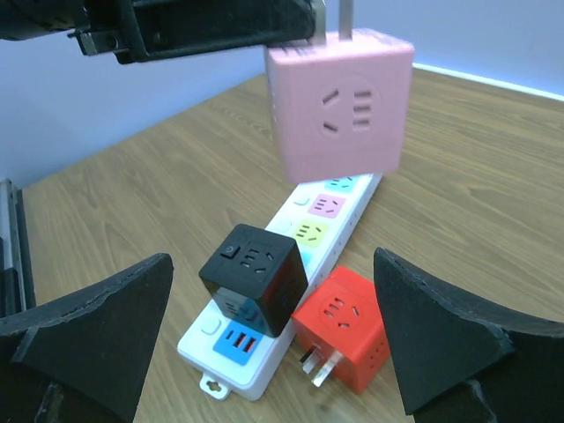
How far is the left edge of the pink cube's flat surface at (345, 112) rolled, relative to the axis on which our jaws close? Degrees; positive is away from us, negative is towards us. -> -7
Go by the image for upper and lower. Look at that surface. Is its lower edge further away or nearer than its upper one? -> further away
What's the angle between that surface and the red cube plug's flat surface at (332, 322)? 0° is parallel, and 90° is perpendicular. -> 82 deg
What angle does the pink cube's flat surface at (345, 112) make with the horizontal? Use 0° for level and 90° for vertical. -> 82 deg
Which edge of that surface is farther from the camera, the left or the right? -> the right edge
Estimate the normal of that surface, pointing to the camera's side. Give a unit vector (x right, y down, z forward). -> [0.12, 0.54, -0.83]
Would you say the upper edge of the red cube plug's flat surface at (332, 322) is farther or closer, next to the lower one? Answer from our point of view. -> farther
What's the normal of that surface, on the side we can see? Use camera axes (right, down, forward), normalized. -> [-0.21, -0.73, -0.66]
